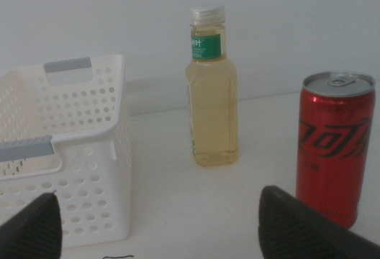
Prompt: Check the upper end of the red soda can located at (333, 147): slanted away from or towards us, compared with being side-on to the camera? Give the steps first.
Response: Ends: upper (342, 72); lower (325, 223)
Axis, lower to upper (right, down, forward): (-0.11, -0.87, -0.49)
Result: Towards

